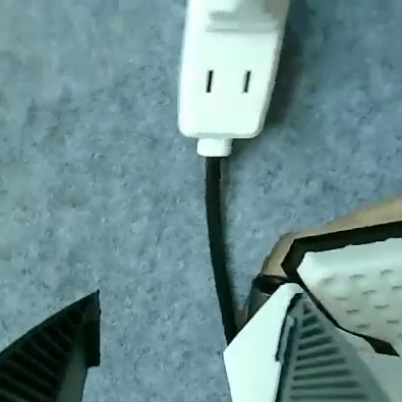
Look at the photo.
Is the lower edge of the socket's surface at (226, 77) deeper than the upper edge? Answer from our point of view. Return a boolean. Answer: true
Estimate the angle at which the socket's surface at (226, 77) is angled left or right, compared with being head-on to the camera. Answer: right by 9 degrees
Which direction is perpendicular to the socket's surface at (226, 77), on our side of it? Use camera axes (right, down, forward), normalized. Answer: x=0.10, y=0.43, z=-0.90
